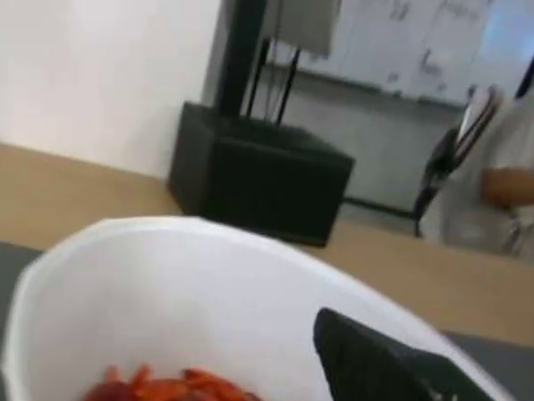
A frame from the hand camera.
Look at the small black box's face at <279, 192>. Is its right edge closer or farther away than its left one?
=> farther away
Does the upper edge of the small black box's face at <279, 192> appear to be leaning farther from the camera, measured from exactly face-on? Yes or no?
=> no
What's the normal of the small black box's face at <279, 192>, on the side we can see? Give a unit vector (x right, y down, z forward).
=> (0.45, 0.35, -0.82)
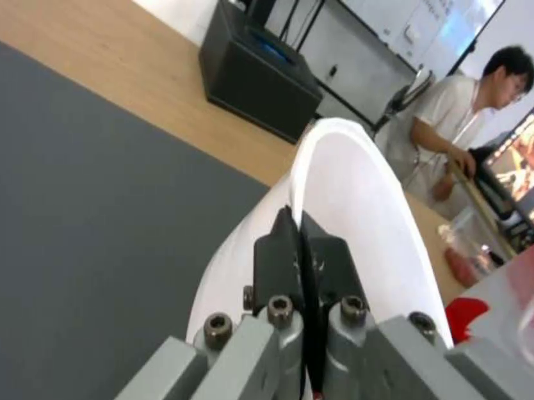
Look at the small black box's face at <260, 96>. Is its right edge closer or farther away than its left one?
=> farther away
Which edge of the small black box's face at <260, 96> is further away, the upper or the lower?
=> lower
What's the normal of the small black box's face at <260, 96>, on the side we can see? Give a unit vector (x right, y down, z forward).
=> (0.25, 0.70, -0.67)
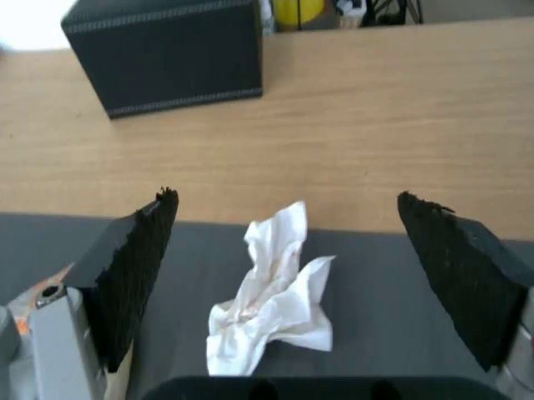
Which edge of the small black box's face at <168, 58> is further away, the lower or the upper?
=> lower
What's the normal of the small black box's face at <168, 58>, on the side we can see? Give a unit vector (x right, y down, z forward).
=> (0.03, 0.79, -0.61)
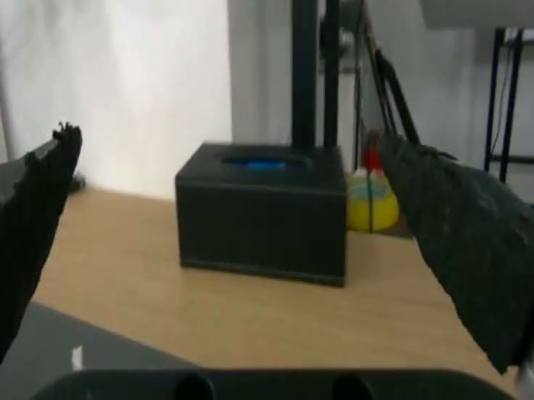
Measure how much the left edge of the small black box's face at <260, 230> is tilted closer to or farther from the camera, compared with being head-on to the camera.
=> 9° farther
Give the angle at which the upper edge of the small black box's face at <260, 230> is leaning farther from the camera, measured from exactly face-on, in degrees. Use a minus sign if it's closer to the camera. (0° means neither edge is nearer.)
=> -24
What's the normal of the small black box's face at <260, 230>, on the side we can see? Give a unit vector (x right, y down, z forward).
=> (-0.13, 0.35, -0.93)
